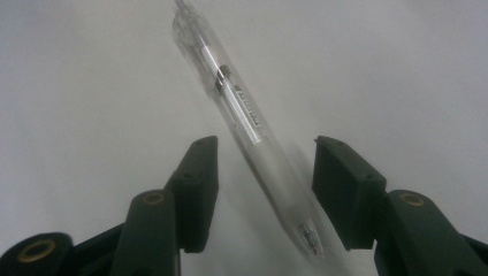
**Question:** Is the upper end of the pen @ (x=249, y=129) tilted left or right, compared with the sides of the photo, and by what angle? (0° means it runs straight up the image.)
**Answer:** Left by 30°.

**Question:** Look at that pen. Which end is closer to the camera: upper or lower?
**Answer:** Lower.

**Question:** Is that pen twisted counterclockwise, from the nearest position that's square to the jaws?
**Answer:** Yes.

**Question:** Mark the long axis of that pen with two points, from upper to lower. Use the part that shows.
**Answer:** (x=175, y=1) and (x=322, y=255)

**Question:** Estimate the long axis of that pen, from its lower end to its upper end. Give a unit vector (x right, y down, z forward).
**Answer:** (-0.46, -0.83, 0.32)

